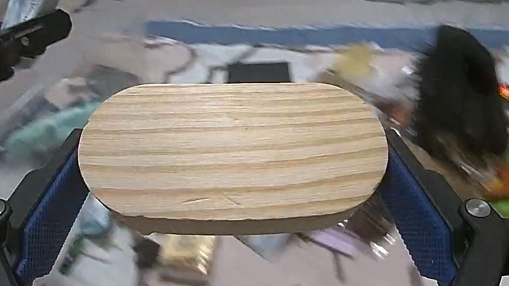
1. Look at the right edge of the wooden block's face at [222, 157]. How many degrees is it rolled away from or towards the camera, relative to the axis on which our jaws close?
0°
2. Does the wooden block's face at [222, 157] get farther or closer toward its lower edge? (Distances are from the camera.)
closer
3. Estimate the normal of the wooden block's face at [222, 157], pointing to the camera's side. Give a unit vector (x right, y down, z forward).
x=0.04, y=-0.45, z=-0.89
